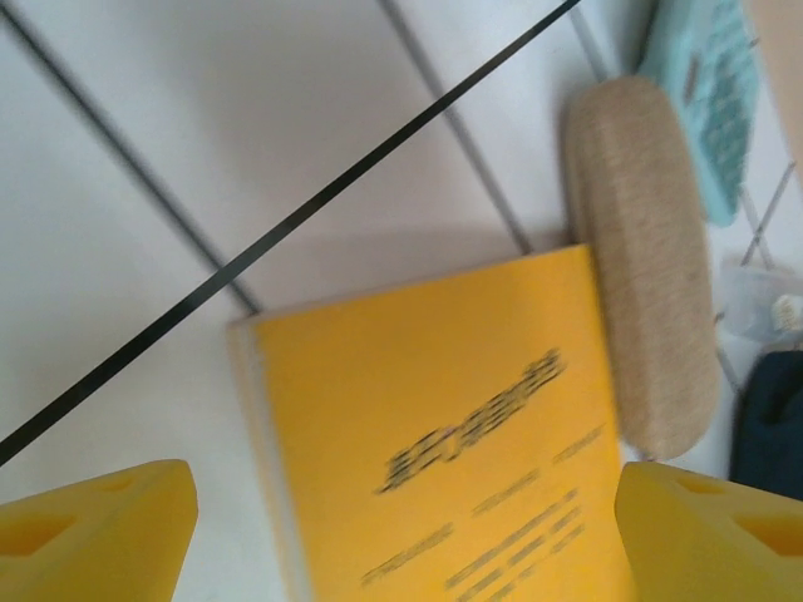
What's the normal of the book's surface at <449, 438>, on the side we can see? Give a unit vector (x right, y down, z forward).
x=0.58, y=-0.04, z=-0.81
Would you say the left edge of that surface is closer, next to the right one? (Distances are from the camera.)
yes
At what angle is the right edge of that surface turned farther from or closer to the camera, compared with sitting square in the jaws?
farther from the camera by 36°
